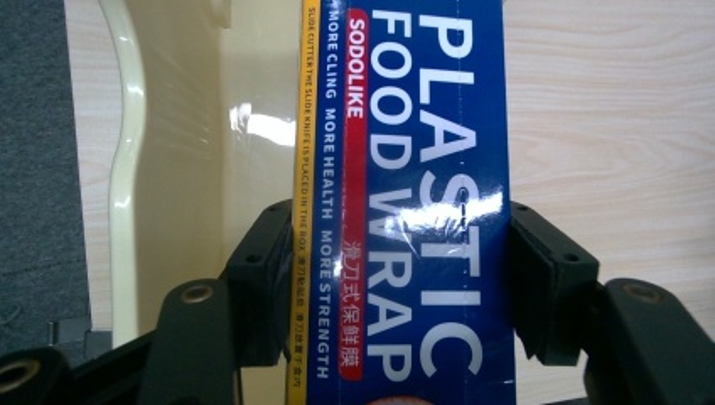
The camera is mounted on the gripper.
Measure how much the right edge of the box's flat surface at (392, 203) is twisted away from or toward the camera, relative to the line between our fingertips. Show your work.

Normal (right, down, forward): (0.09, -0.15, -0.98)
Line between the fingertips: (1.00, 0.01, 0.00)
Result: away from the camera by 5°

